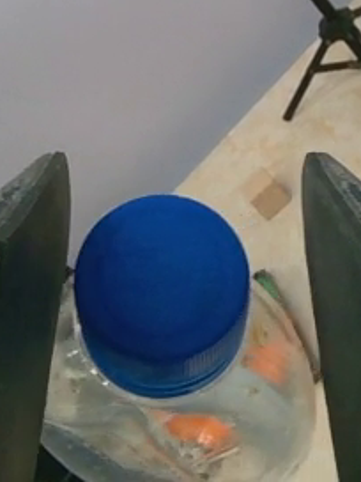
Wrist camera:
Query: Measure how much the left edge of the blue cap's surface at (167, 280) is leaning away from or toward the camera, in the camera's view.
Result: Toward by 7°
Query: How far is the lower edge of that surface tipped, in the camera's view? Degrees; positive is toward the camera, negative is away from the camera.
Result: 15
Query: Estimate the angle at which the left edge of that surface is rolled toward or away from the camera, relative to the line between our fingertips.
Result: Toward by 8°
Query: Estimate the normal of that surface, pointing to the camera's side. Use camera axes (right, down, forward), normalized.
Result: x=0.13, y=-0.30, z=-0.95
